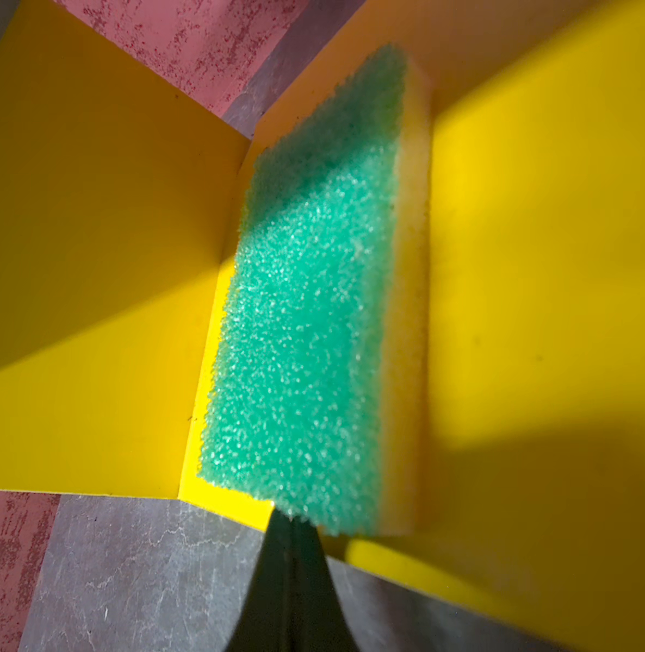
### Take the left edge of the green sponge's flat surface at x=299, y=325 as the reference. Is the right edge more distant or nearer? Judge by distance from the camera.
nearer

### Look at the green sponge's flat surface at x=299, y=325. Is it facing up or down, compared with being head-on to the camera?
up

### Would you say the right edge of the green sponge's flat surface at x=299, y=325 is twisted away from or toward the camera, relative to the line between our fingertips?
toward the camera

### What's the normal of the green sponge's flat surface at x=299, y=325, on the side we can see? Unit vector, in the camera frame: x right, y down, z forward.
(-0.69, -0.28, -0.67)

